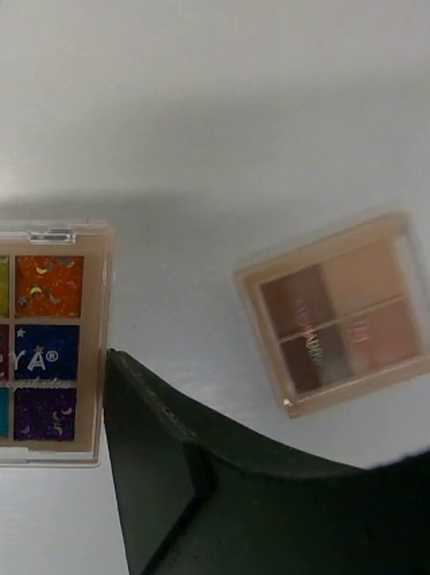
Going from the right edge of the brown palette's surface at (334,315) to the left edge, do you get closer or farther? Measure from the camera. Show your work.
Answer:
Normal (right, down, forward): (0.30, 0.15, -0.94)
Result: Closer.
